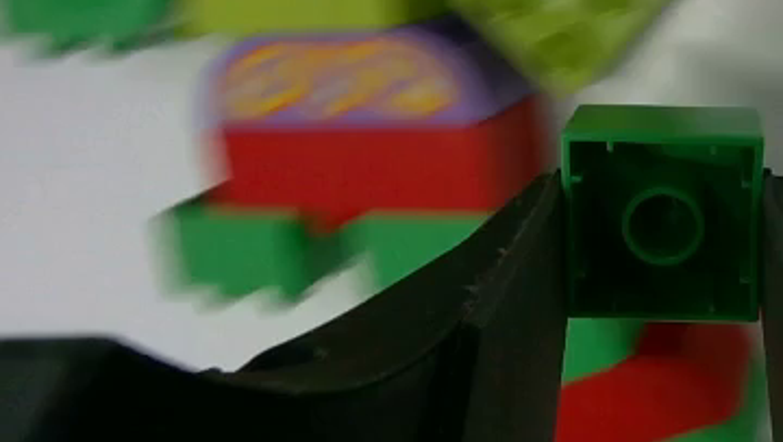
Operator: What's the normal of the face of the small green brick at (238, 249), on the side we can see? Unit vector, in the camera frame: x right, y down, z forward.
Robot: (-0.48, 0.36, -0.80)
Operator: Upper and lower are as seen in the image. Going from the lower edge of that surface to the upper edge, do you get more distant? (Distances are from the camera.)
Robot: nope
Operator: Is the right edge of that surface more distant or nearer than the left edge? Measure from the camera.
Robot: nearer
